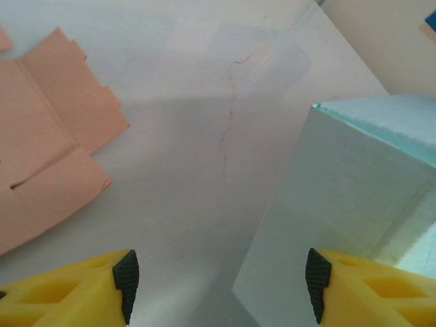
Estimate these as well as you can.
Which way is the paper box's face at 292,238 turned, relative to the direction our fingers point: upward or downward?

upward

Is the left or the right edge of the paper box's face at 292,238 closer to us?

the right edge

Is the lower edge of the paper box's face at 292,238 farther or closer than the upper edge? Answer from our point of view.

farther

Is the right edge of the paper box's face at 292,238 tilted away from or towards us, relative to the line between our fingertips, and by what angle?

44 degrees towards us

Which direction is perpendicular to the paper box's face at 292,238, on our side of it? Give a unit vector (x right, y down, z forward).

(-0.71, 0.21, -0.67)

